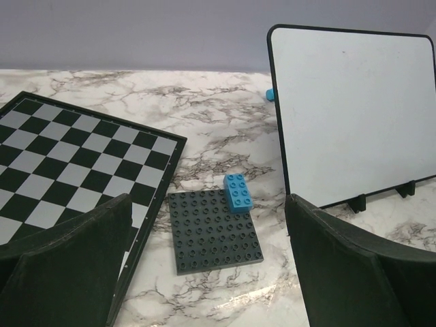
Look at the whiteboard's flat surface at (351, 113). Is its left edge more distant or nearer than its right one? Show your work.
Normal (right, down, forward): (0.38, 0.00, -0.92)
Result: Nearer
